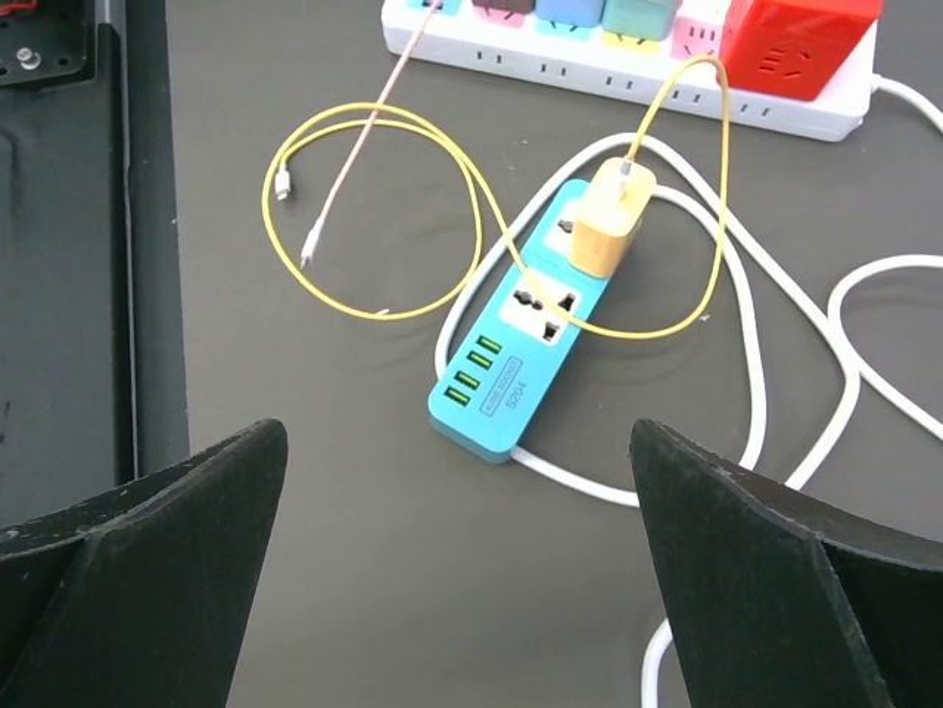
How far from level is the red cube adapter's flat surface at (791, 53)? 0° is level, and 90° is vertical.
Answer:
89 degrees
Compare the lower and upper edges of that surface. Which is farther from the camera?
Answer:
the lower edge
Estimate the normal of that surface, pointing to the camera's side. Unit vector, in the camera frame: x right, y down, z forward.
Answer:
(-0.25, 0.93, -0.28)
